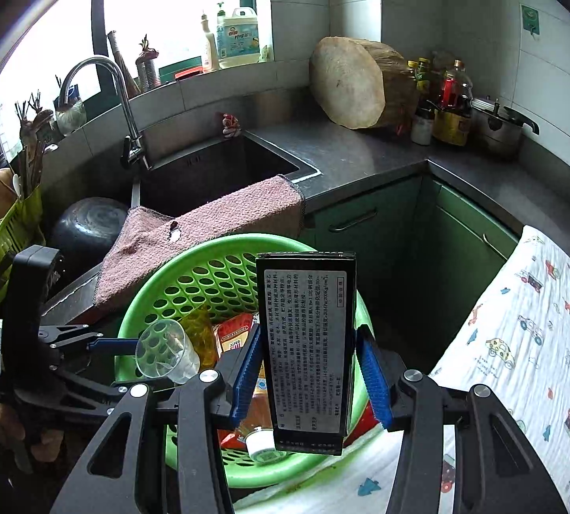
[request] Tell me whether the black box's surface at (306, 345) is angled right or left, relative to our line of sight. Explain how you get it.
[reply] Normal (right, down, forward): x=-0.24, y=-0.18, z=-0.95
Result: left
